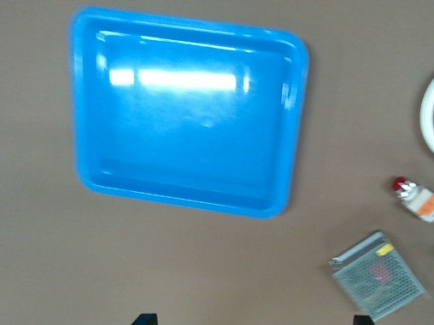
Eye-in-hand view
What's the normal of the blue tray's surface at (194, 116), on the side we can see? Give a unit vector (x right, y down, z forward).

x=-0.24, y=0.16, z=-0.96

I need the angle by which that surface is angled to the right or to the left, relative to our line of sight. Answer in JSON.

{"direction": "left", "degrees": 17}

